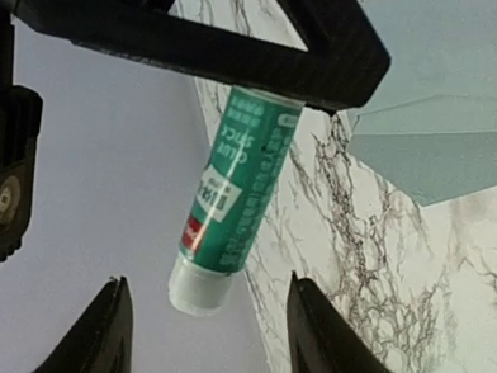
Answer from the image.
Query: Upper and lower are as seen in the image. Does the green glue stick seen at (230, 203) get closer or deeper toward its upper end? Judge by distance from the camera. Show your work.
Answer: Ends: upper (265, 91); lower (192, 314)
Axis, lower to upper (right, down, forward): [0.30, -0.91, -0.30]
Result: closer
